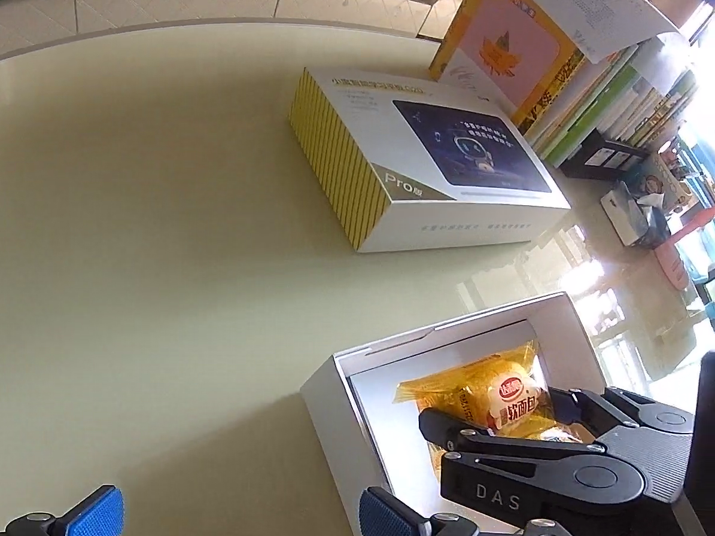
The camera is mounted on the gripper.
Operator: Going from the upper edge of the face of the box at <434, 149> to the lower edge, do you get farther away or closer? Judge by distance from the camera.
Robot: Closer
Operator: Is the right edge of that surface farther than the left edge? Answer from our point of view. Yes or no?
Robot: Yes
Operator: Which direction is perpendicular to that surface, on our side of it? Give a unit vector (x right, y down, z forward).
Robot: (0.38, -0.52, -0.77)
